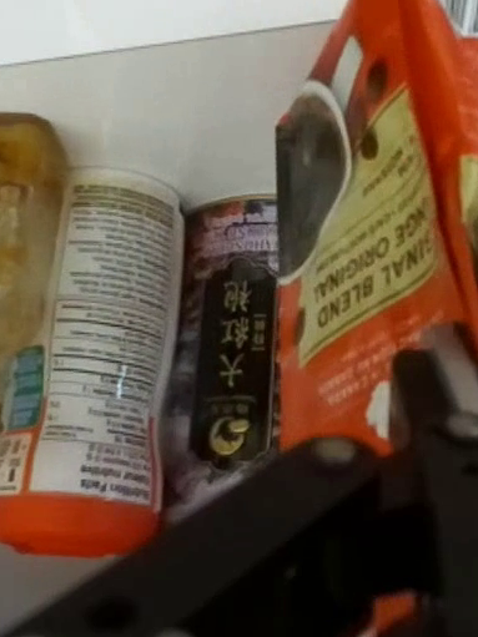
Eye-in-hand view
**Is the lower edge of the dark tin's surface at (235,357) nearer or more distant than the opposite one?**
Nearer

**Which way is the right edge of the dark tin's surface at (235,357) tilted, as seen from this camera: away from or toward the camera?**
Toward

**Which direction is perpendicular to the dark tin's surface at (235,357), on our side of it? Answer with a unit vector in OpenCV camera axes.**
[-0.35, -0.27, -0.90]

